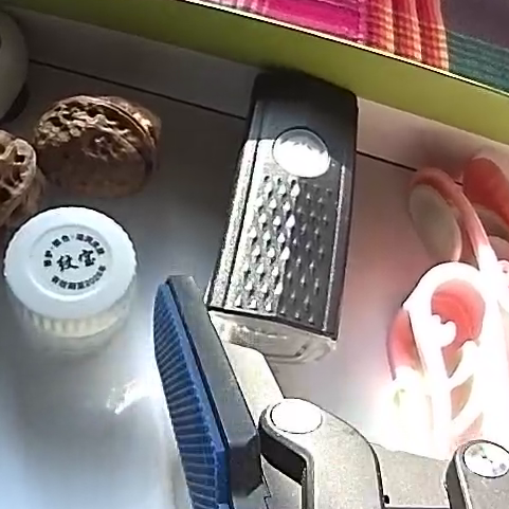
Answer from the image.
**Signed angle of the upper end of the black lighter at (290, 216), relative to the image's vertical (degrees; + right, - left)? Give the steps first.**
Ends: upper (309, 73); lower (263, 358)
Result: 9

